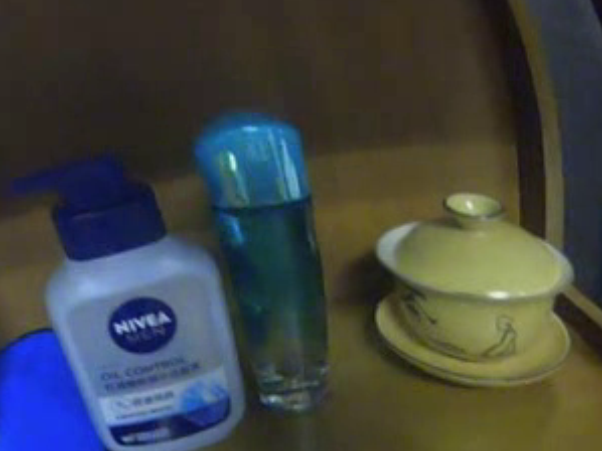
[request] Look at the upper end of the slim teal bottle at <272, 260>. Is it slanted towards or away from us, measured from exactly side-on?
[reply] Towards
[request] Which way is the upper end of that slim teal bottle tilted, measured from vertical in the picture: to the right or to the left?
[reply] Left
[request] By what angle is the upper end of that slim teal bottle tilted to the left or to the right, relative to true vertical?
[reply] 0°
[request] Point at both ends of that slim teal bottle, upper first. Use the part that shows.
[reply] <236, 112> and <295, 411>
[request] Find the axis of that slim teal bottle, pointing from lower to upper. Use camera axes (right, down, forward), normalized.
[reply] x=-0.10, y=-0.91, z=-0.41
